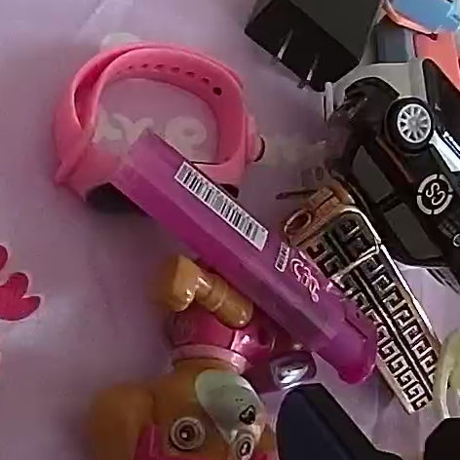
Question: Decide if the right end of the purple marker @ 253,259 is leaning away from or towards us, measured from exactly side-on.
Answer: Away from us.

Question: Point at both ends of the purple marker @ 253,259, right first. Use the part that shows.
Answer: 376,367 and 125,154

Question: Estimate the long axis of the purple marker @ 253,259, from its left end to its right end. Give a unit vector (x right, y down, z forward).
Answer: (0.74, 0.60, 0.30)

